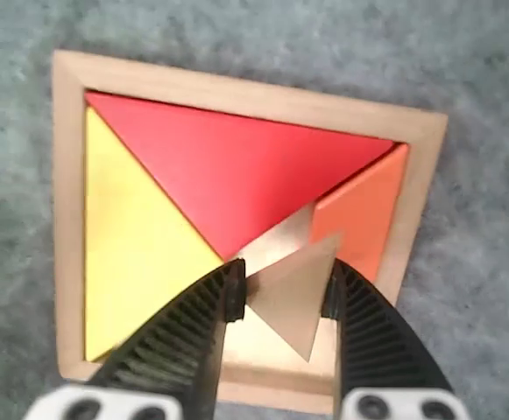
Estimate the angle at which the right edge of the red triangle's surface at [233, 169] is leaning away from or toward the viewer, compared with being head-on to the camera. 7° toward
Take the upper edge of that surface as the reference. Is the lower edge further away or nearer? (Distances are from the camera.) further away
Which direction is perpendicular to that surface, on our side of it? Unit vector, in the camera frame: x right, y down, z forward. x=-0.07, y=0.36, z=-0.93
